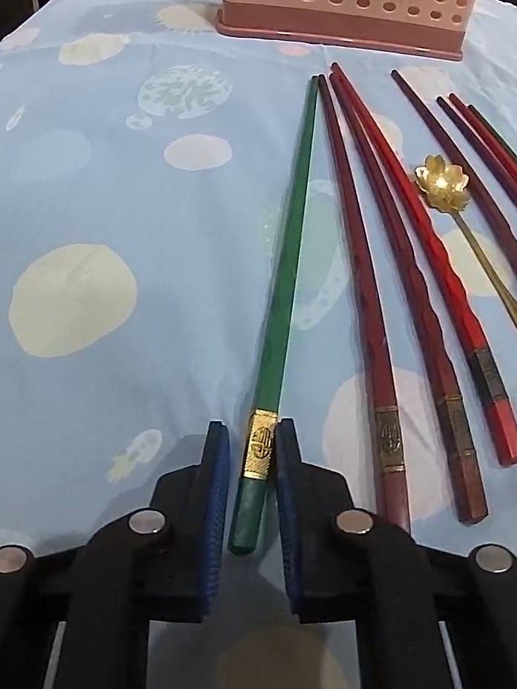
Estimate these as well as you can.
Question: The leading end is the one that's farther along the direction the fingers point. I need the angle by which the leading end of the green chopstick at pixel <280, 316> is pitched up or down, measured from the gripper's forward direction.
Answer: 42° up

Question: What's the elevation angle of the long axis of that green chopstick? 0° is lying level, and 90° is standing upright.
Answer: 0°

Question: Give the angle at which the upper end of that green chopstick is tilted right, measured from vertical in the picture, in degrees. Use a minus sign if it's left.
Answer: 9

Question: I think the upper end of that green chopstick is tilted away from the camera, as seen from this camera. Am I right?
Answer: yes

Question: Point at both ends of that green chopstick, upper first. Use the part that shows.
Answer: <313, 76> and <241, 555>

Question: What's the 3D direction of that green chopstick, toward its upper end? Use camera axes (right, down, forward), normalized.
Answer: x=0.15, y=-0.86, z=0.49

